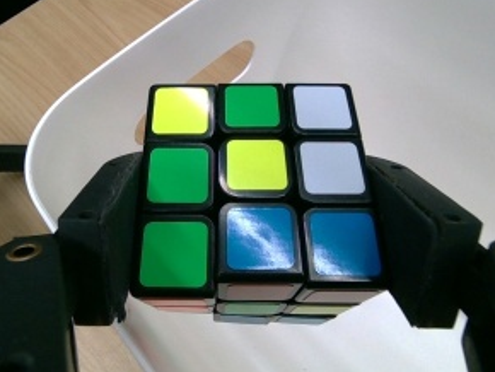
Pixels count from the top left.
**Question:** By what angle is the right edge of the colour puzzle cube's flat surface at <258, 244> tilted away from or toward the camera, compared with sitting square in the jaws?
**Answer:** 2° toward the camera

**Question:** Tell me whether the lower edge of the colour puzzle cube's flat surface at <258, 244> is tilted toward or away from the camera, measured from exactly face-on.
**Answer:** toward the camera

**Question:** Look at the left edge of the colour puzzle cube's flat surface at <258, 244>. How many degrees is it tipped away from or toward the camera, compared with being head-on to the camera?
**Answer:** 4° toward the camera

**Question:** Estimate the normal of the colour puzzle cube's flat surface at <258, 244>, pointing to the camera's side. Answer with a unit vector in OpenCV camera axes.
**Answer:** x=0.04, y=-0.41, z=-0.91

